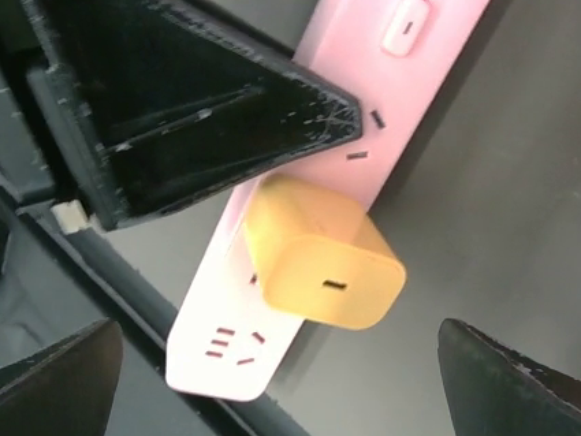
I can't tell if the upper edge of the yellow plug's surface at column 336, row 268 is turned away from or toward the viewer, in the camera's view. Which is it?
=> toward the viewer
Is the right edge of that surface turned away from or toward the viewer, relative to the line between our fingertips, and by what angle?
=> away from the viewer by 6°
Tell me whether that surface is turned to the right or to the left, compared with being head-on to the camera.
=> to the right
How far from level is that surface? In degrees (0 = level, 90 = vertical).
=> 48°
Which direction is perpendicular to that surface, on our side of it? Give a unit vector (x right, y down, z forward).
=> x=0.11, y=0.42, z=-0.90
